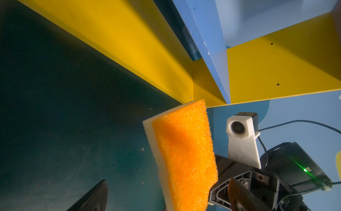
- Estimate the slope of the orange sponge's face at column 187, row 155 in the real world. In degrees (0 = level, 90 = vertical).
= 20 degrees
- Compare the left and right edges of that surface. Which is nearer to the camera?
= The left edge
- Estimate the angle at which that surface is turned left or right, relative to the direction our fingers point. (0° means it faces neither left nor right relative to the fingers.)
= Right by 41 degrees
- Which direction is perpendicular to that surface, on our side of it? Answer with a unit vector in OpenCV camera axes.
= x=0.63, y=-0.09, z=-0.77
